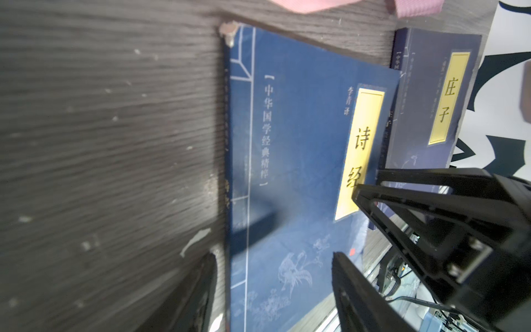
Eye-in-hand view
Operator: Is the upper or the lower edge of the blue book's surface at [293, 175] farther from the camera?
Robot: lower
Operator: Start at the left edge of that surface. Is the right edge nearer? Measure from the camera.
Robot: no
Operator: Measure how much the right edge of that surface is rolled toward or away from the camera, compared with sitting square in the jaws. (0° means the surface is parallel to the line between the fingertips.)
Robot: 35° away
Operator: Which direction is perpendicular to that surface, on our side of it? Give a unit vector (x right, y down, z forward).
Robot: x=0.56, y=0.29, z=-0.78
